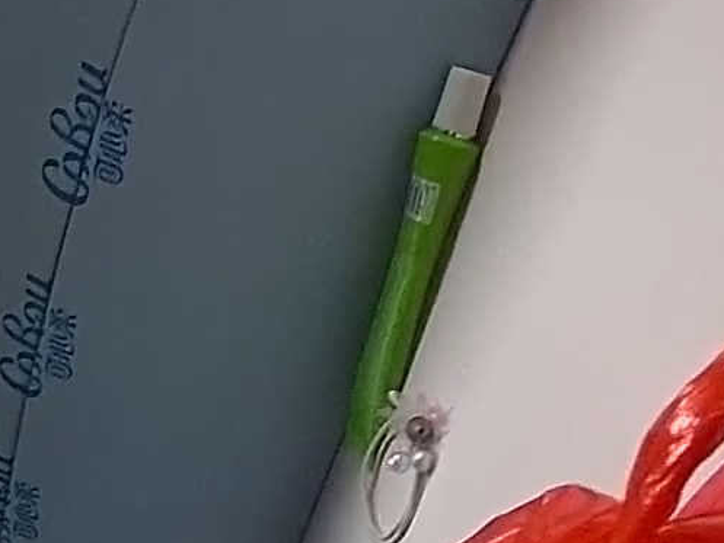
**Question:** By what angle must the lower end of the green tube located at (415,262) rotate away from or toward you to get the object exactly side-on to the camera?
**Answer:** turn it 12 degrees toward me

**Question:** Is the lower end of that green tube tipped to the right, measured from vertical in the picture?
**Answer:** no

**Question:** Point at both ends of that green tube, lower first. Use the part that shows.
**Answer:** (358,453) and (475,71)

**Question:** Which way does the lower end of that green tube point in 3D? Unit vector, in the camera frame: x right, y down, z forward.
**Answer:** x=-0.27, y=0.94, z=0.22

